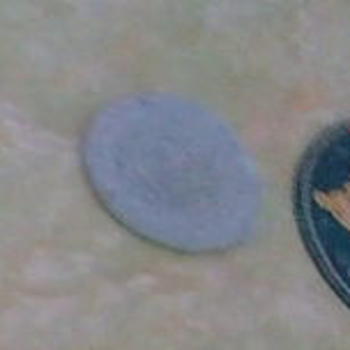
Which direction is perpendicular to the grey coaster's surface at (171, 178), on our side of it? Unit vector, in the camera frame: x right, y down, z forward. (0.38, -0.62, -0.69)
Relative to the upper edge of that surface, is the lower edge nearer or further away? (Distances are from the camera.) Nearer.
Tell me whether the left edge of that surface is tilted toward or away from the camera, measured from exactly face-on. Toward.
